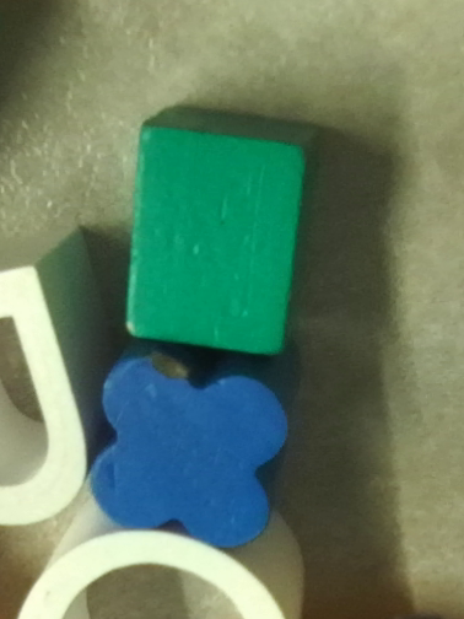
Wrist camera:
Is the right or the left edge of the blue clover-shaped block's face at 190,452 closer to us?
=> right
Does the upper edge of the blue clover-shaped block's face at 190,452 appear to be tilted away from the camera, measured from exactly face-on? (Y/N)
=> N
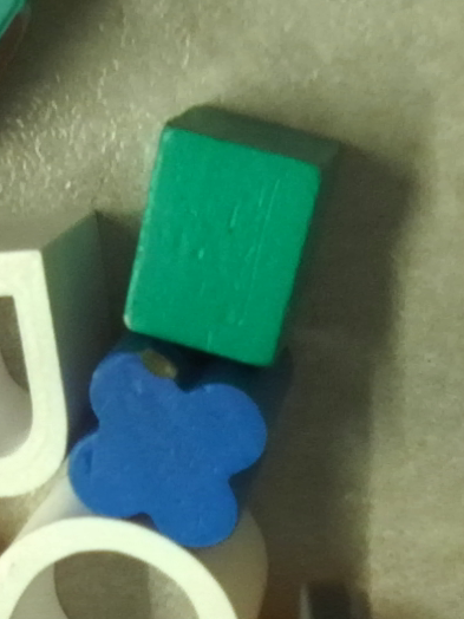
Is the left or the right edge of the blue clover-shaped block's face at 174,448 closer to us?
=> right
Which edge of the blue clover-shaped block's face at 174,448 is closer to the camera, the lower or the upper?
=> upper
